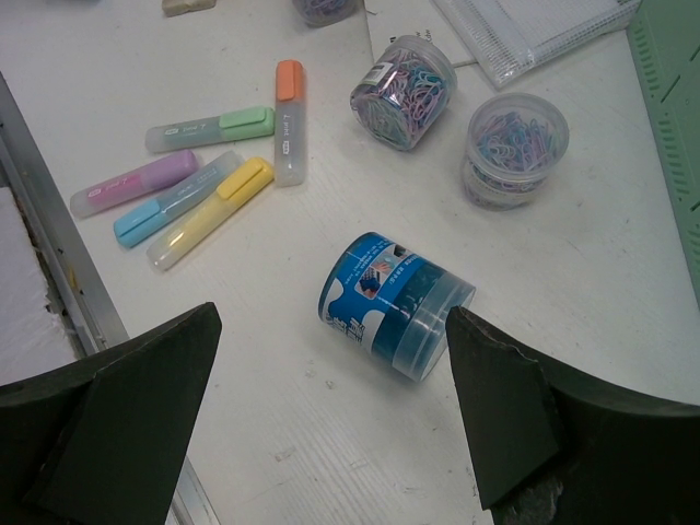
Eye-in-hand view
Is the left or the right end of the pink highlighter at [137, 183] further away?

Left

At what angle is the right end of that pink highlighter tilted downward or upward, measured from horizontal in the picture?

22 deg up

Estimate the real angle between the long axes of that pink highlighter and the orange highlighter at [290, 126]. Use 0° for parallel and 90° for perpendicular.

78 deg

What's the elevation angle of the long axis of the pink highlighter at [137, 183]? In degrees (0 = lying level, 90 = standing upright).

3 deg

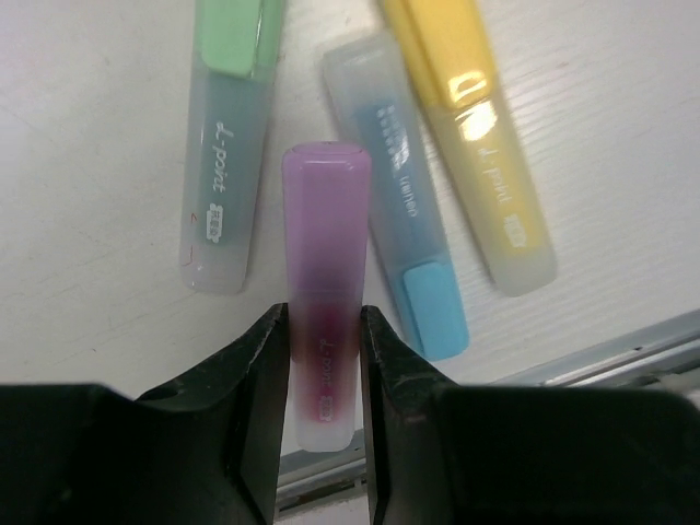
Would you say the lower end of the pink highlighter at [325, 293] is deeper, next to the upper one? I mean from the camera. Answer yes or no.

Yes

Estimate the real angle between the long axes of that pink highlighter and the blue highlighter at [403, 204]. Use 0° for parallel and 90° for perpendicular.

19 deg

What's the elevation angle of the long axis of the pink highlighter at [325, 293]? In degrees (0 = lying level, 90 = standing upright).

2 deg

